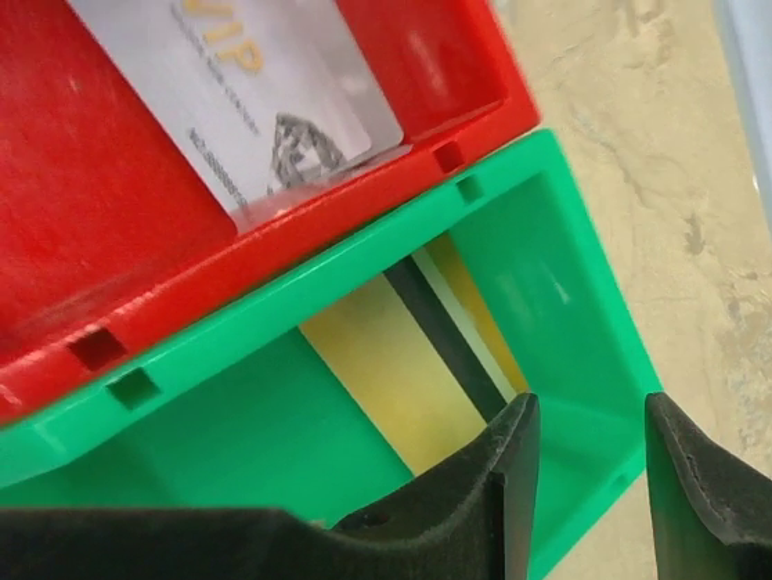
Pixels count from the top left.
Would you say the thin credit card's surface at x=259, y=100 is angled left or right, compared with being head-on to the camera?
right
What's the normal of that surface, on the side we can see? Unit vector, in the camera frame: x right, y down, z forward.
x=0.35, y=0.02, z=-0.94
